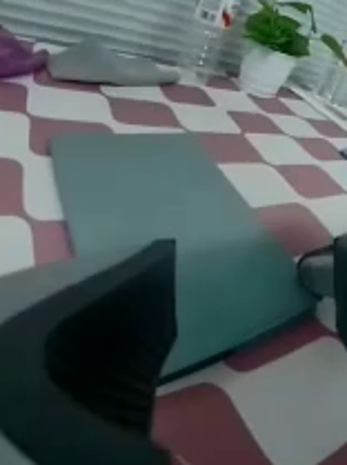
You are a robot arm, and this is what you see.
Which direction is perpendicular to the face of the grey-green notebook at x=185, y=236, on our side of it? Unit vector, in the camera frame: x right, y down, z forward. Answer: x=0.24, y=-0.67, z=-0.70
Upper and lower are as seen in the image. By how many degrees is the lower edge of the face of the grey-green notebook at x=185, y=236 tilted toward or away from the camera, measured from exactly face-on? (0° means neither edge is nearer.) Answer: Toward by 43°.
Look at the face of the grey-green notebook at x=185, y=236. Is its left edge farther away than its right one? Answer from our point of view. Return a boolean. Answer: False
